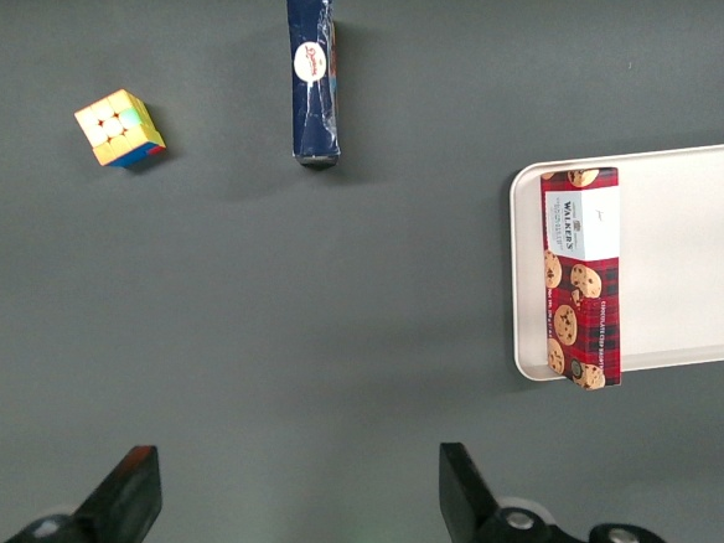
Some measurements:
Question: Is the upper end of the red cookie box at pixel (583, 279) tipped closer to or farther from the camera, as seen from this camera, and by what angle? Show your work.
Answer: Ends: upper (581, 169); lower (584, 388)
Axis, lower to upper (right, down, forward): x=-0.12, y=-0.97, z=-0.19
Result: 14° closer to the camera.

